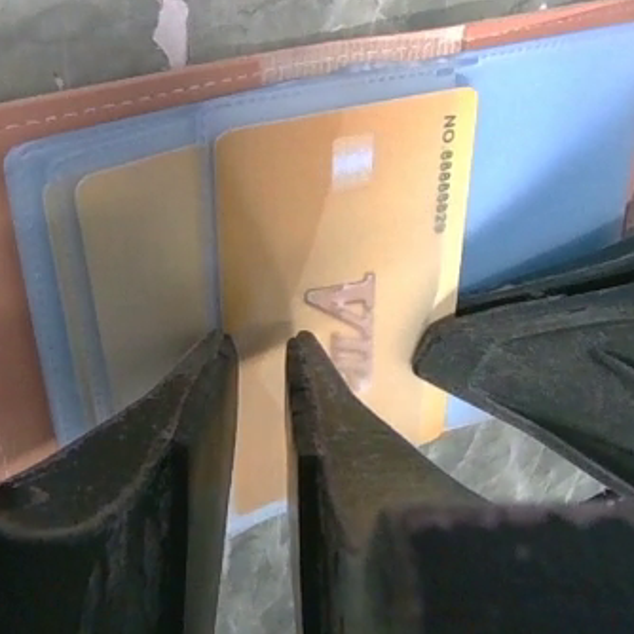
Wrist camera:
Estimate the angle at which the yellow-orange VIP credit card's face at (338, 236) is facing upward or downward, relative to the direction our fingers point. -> 26 degrees upward
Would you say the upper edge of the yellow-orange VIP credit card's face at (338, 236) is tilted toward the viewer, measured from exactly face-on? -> Yes
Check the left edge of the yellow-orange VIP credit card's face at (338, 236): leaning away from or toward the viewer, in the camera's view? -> Toward the viewer
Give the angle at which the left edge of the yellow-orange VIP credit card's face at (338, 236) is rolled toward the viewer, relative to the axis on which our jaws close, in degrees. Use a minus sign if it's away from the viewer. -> 25
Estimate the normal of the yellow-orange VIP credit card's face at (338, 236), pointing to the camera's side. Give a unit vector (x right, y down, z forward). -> [0.44, 0.46, -0.77]
